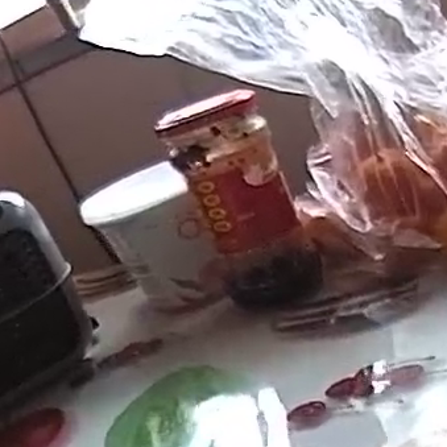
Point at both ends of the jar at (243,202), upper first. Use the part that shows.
(203,100) and (281,307)
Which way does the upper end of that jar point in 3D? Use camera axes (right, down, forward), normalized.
x=-0.33, y=-0.90, z=-0.27
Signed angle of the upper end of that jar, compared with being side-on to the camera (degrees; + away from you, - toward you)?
-15
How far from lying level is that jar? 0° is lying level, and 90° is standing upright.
87°
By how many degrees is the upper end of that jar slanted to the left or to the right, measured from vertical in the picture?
21° left
